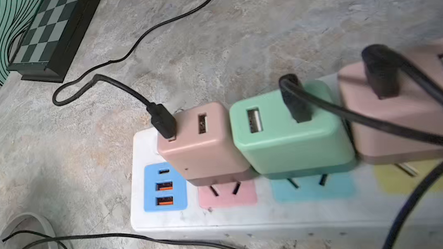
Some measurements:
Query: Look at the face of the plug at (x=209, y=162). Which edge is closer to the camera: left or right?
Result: Left.
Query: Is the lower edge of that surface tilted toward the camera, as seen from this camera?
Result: No.
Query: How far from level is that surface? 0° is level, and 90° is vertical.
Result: 87 deg.
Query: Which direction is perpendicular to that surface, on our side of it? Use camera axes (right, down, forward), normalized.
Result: (0.13, 0.83, -0.54)
